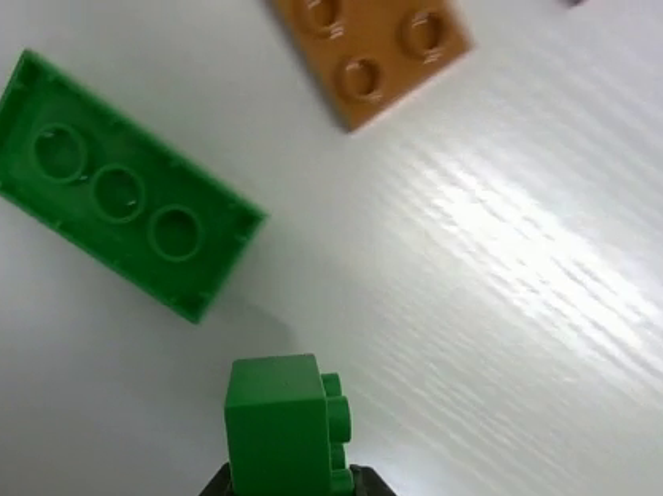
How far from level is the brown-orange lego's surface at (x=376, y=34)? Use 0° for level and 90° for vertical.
1 degree

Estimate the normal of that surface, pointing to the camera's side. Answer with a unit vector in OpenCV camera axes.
(-0.03, 0.08, -1.00)

